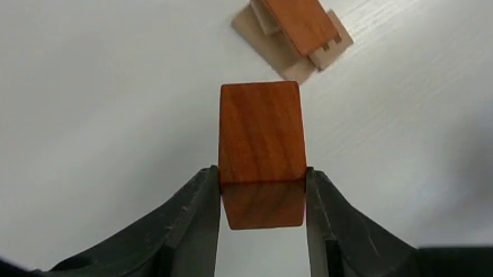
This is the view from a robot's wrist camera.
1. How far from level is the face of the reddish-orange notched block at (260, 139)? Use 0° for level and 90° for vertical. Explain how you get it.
Normal (right, down, forward): [-0.02, -0.40, -0.92]
Up: [-0.03, 0.11, -0.99]
Result: 29 degrees
